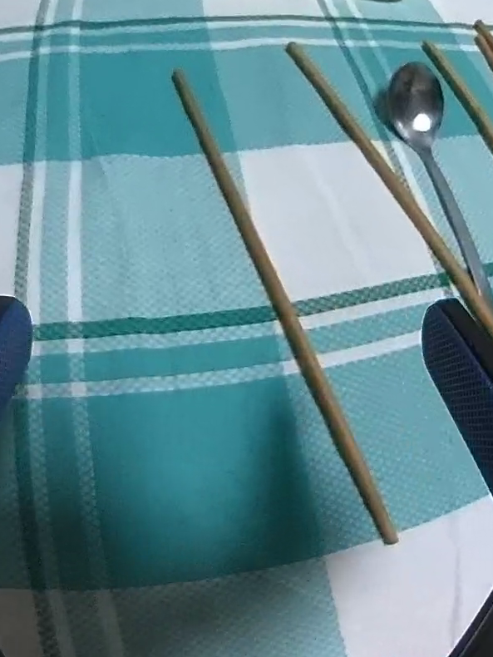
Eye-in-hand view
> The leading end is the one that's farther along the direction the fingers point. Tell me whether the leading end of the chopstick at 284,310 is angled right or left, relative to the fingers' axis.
left
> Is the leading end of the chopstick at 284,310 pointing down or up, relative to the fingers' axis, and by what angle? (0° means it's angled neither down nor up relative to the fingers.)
40 deg up
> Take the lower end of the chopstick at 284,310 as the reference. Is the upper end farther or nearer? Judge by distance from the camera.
farther
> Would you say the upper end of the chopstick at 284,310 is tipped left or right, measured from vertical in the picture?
left
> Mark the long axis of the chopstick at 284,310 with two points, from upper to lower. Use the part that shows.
175,71 and 392,544
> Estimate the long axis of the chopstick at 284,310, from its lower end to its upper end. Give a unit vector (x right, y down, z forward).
x=-0.38, y=-0.89, z=0.24
